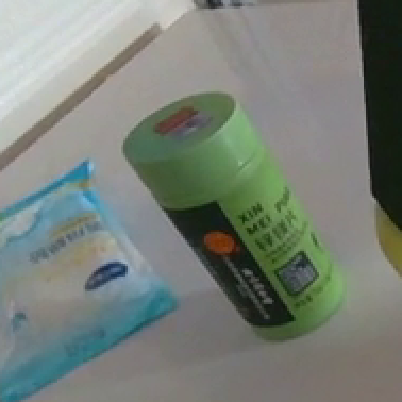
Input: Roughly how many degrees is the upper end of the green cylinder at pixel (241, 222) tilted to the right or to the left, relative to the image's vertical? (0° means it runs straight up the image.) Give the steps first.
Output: Ends: upper (163, 108); lower (312, 328)
Result: left by 34°
